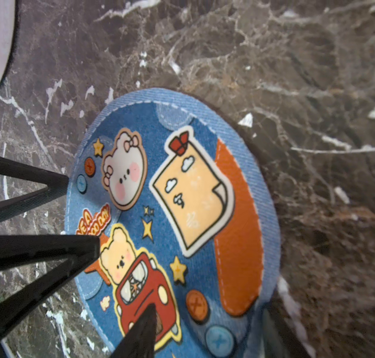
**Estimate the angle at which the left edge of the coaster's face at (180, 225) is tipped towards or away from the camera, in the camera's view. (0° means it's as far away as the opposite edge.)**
Away by 36 degrees.

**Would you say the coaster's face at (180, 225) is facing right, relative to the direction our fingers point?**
No.

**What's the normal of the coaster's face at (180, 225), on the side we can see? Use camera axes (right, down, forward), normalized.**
[-0.54, 0.06, -0.84]

